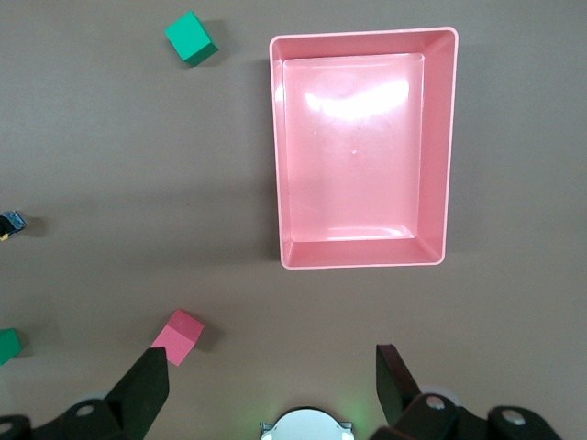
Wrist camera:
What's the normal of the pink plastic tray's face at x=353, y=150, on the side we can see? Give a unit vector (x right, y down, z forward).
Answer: (-0.04, 0.27, -0.96)
